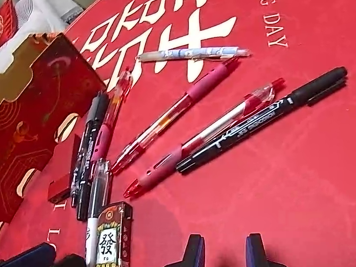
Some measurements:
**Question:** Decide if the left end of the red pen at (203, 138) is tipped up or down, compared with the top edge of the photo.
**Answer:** down

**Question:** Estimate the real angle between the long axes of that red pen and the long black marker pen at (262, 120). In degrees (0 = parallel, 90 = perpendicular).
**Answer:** 7 degrees

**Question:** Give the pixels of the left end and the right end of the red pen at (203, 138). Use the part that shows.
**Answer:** (124, 197) and (284, 81)

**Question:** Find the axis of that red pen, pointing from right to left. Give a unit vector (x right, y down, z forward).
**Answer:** x=-0.80, y=0.59, z=0.03

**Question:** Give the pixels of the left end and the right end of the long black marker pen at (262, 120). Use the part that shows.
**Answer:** (177, 171) and (347, 71)

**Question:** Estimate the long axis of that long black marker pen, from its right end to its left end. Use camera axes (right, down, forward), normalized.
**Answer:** x=-0.84, y=0.53, z=0.13

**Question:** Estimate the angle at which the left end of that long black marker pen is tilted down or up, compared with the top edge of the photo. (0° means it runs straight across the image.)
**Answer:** down by 30 degrees

